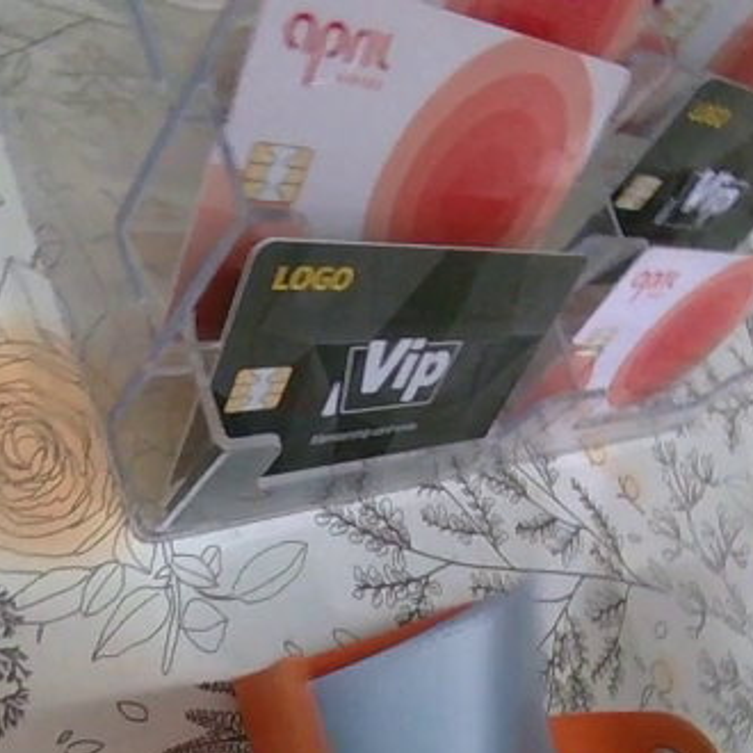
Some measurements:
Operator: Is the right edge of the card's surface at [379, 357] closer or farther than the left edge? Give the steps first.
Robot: Normal (right, down, forward): [0.60, 0.58, -0.54]
Result: Farther
